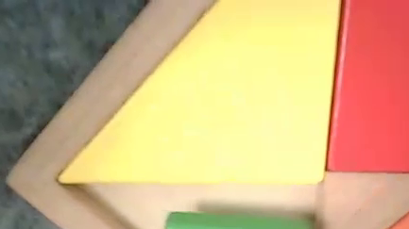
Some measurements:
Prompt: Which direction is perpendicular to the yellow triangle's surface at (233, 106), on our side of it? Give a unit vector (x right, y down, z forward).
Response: (-0.05, 0.11, -0.99)

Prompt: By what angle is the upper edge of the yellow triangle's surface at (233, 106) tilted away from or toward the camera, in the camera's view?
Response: 5° toward

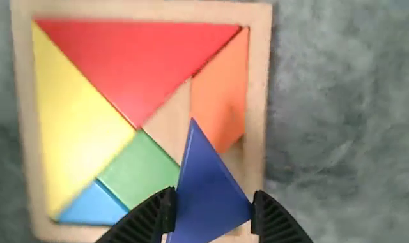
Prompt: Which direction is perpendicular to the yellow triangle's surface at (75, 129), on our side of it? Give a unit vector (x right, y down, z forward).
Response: (-0.10, 0.09, -0.99)

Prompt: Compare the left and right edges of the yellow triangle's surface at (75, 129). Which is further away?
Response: left

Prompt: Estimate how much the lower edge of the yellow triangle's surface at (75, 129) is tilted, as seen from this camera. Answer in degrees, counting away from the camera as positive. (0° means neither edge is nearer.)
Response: 8

